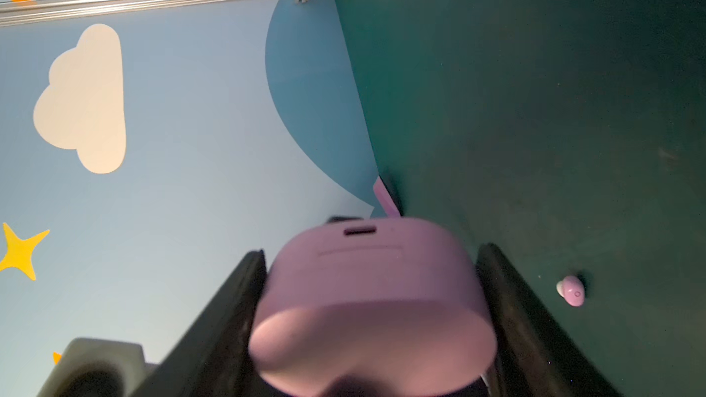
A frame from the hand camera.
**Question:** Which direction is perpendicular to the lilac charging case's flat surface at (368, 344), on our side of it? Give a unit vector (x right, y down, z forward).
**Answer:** [-0.01, 0.70, -0.71]

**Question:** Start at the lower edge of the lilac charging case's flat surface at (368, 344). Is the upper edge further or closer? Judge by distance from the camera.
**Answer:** closer

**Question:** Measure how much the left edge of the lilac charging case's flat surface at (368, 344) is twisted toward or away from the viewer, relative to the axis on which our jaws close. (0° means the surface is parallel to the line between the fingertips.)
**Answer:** away from the viewer by 1°

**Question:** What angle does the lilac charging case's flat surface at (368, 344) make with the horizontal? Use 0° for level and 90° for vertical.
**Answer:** 70°

